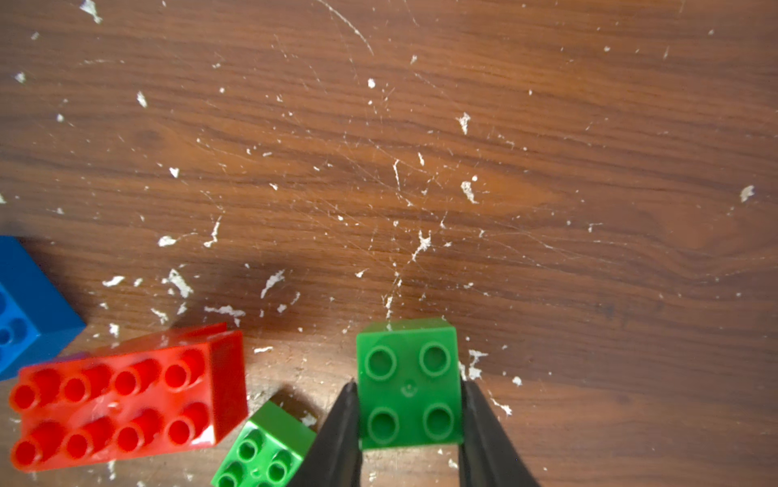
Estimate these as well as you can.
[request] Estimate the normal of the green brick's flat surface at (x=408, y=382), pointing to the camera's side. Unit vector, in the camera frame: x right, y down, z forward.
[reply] x=-0.05, y=-0.14, z=-0.99
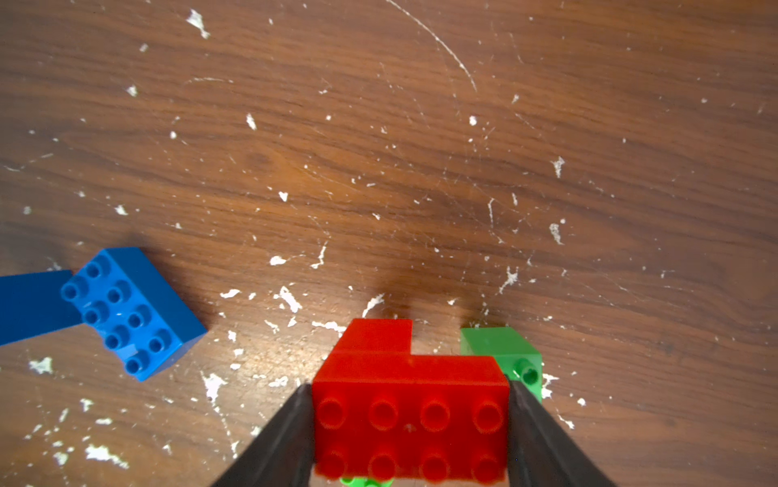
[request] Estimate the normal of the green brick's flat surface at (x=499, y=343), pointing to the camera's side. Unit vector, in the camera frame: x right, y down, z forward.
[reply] x=-0.05, y=-1.00, z=-0.07
